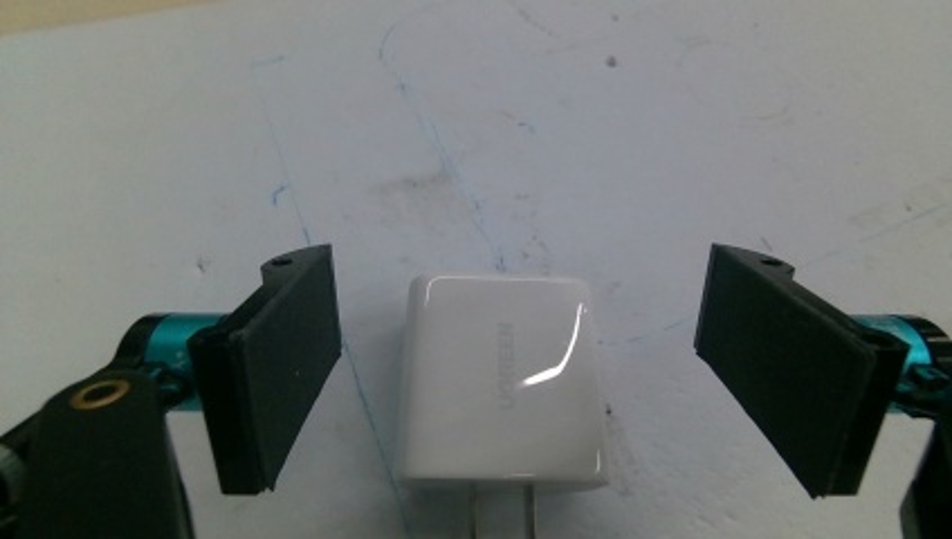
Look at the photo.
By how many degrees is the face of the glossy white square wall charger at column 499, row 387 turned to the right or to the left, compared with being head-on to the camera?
6° right.
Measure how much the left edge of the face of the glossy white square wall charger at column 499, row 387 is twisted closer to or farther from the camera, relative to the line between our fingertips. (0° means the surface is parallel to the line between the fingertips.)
3° closer.
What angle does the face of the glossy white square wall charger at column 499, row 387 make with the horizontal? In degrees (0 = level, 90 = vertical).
1°.
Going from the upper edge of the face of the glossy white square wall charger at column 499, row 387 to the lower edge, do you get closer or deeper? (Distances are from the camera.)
Closer.
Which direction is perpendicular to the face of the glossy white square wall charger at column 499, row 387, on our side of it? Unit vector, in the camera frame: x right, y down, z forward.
(0.05, -0.51, -0.86)
